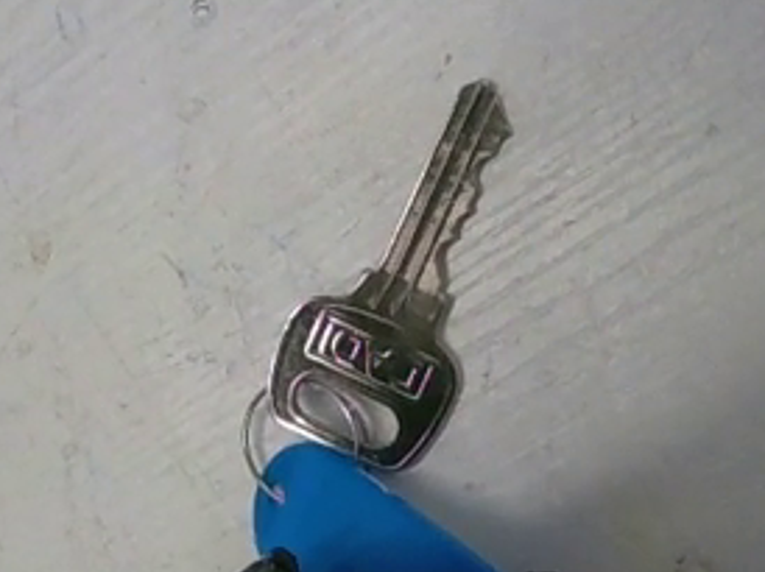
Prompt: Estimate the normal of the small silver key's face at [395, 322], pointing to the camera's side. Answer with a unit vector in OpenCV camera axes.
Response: (-0.30, -0.04, -0.95)

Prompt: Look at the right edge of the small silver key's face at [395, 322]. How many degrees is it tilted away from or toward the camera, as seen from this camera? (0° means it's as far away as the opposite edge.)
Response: toward the camera by 17 degrees

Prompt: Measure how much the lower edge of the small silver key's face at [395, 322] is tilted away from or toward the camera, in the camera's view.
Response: toward the camera by 1 degree

